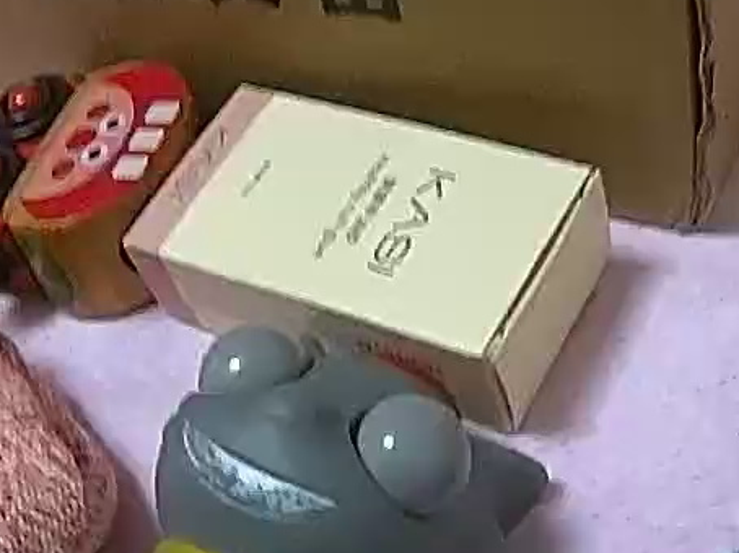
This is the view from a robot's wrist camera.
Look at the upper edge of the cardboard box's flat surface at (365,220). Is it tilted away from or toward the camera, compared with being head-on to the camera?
Away
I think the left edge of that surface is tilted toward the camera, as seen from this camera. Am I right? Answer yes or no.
No
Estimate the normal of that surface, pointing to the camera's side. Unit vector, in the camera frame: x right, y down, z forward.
(-0.28, -0.59, -0.76)
